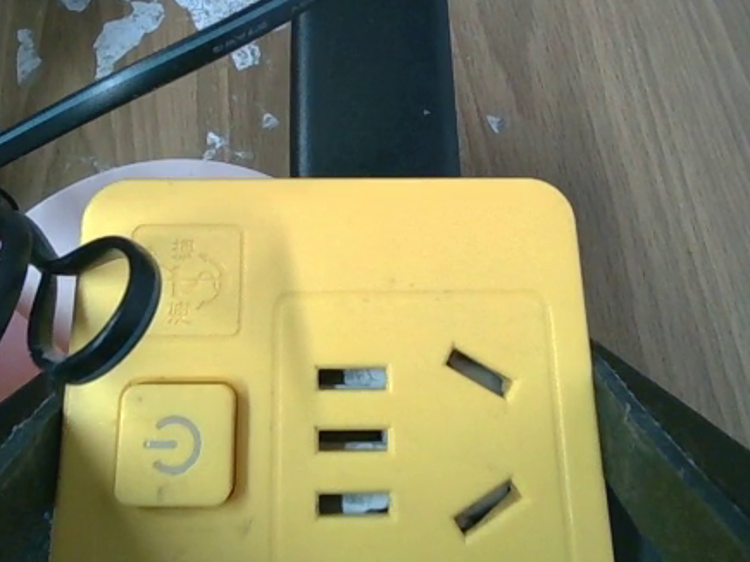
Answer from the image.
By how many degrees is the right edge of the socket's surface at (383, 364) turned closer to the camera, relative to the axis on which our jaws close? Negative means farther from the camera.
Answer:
-2
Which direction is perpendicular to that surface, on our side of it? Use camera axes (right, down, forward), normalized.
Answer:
x=0.09, y=-0.11, z=-0.99
